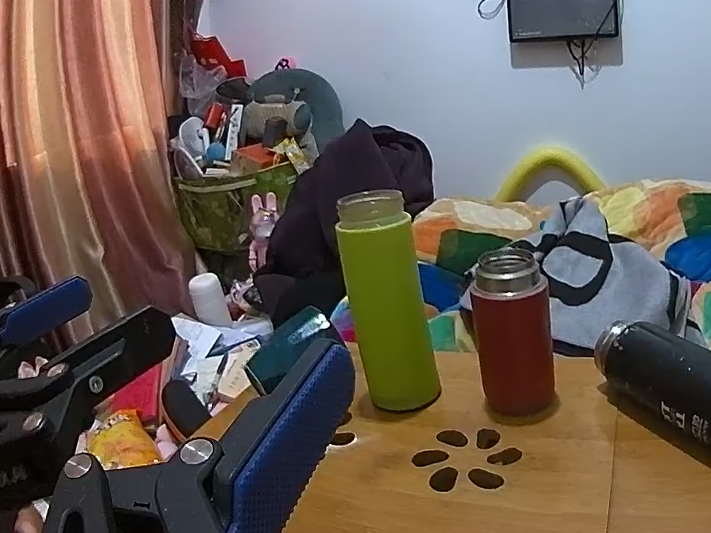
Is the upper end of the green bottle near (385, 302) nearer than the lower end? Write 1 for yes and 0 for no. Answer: 1
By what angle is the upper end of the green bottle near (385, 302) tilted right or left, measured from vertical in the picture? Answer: 11° left
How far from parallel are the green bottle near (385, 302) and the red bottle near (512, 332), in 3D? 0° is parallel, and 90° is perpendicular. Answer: 3°
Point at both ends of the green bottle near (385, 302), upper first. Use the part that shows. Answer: (367, 192) and (409, 410)
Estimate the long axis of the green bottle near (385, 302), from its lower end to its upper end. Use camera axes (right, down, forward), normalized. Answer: [-0.17, -0.95, -0.28]
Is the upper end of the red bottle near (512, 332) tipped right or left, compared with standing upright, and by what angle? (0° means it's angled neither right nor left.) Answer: 2° right
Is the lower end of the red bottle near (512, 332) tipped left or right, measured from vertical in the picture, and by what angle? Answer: 4° right
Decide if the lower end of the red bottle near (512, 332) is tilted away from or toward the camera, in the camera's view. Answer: away
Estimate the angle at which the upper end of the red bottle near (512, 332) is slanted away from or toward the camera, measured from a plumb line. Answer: 4° away
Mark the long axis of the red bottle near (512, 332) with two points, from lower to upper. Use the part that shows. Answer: (518, 416) and (507, 247)
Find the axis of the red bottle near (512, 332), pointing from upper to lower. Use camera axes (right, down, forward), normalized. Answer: [0.12, 0.95, 0.27]
